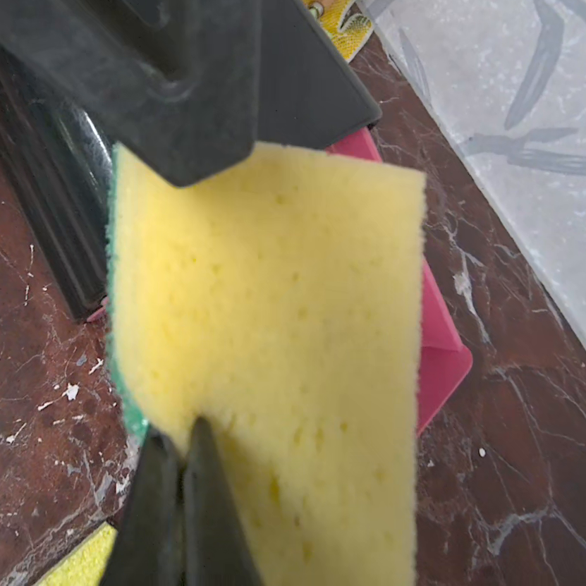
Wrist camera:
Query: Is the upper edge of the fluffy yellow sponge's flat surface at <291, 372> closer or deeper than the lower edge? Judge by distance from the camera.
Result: closer
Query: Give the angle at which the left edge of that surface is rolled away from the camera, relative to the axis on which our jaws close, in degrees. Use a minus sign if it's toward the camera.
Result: -18
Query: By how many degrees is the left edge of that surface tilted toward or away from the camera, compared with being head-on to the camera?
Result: 32 deg toward
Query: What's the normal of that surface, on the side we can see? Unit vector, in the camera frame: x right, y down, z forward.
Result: x=0.53, y=0.15, z=-0.84
